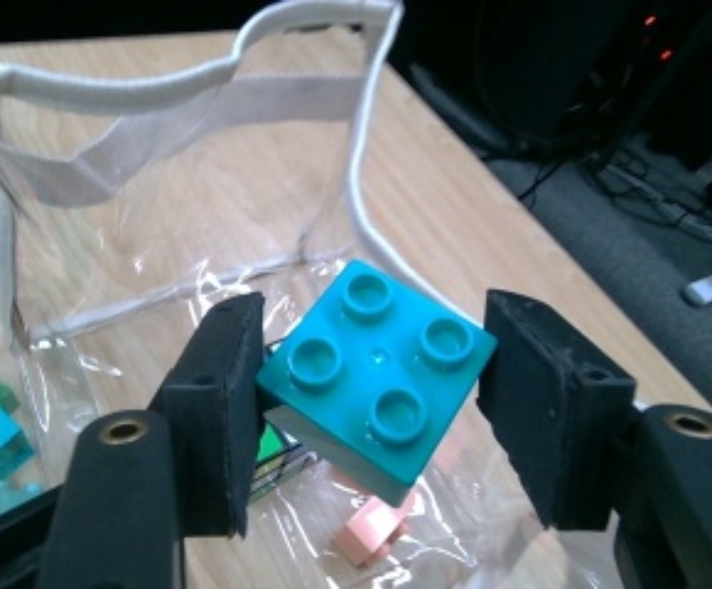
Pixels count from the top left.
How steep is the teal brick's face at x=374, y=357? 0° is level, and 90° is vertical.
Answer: 14 degrees
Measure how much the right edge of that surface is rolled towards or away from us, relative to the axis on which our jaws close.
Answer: 0 degrees
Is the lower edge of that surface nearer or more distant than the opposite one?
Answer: nearer
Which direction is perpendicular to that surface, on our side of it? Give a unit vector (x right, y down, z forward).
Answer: x=0.05, y=-0.49, z=-0.87
